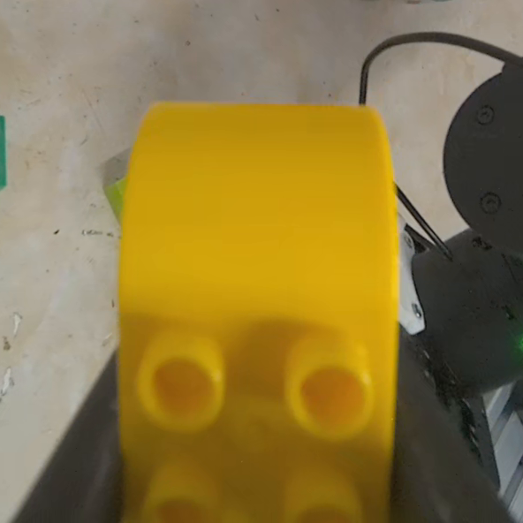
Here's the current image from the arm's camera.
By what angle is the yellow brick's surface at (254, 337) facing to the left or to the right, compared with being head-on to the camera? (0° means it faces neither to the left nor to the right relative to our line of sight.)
1 deg right

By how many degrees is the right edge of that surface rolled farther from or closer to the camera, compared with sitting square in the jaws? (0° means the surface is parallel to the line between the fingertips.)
0 deg

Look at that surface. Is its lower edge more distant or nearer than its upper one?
more distant

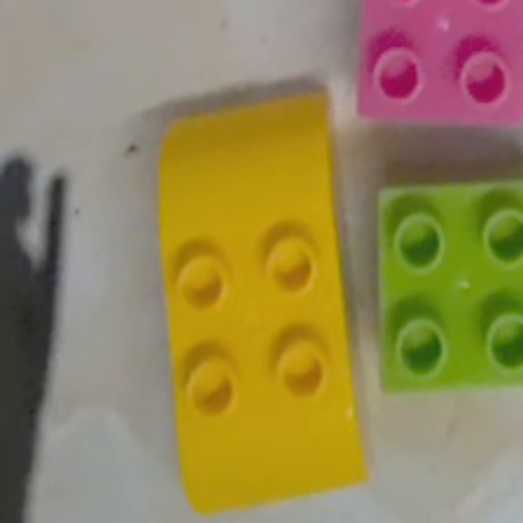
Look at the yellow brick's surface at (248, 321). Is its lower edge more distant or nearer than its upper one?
more distant

